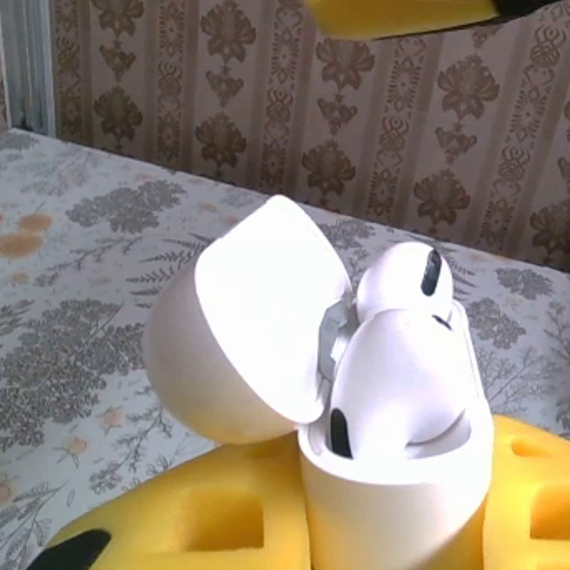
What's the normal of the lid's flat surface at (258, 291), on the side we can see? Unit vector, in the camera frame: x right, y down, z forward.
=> (0.64, -0.51, -0.57)
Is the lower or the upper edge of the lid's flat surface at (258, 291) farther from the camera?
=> upper
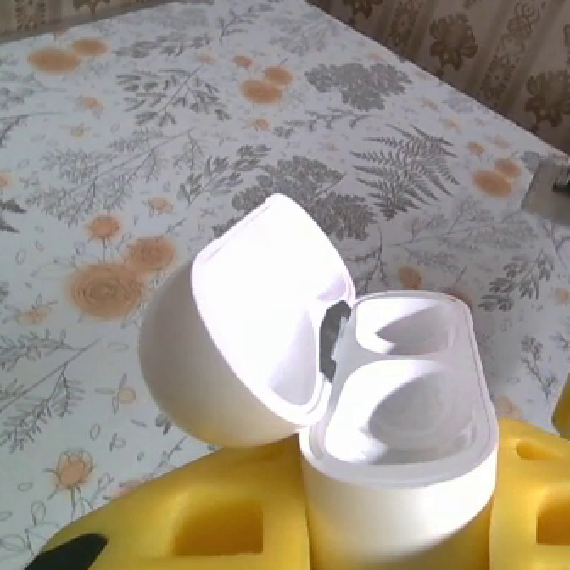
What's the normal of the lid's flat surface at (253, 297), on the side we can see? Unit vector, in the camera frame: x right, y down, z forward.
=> (0.76, -0.54, -0.37)
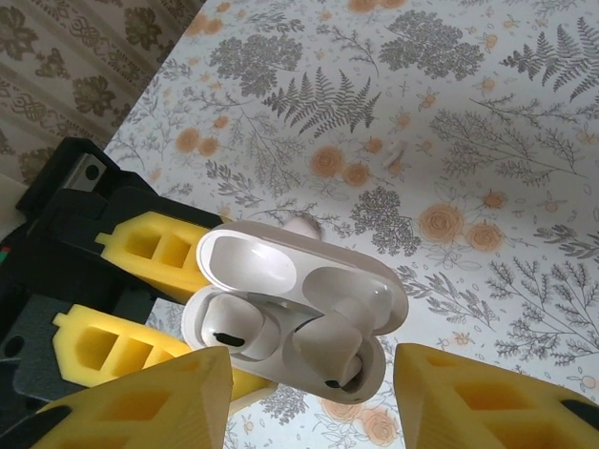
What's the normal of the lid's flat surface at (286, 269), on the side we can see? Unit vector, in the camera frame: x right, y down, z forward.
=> (-0.21, 0.47, -0.85)
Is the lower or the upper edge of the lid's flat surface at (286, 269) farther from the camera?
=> lower
